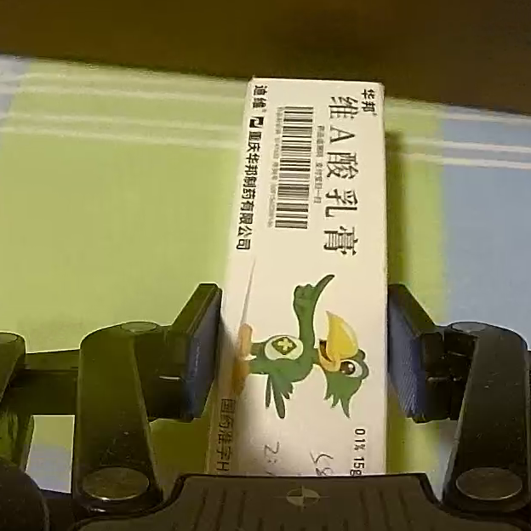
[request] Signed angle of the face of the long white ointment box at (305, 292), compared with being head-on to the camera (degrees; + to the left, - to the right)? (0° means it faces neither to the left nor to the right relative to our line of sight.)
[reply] 2
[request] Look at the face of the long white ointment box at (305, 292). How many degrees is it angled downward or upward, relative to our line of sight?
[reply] 20° up.
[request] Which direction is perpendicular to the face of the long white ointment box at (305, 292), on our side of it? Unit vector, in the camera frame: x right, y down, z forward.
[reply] x=-0.08, y=-0.39, z=-0.92
